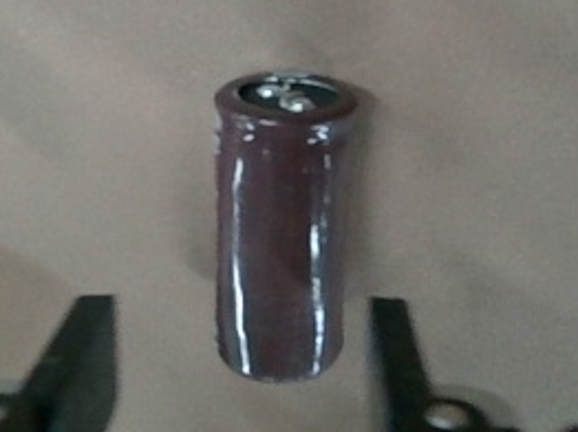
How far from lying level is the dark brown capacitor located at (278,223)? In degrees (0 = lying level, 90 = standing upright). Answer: 2 degrees
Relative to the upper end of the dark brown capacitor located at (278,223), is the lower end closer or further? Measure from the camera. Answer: further
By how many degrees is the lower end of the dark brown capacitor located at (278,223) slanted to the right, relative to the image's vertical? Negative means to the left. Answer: 0
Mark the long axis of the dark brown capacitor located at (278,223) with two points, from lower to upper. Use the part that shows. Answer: (278,382) and (277,73)
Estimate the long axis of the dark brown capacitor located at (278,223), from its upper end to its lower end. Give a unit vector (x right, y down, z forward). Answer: x=0.00, y=0.91, z=0.42
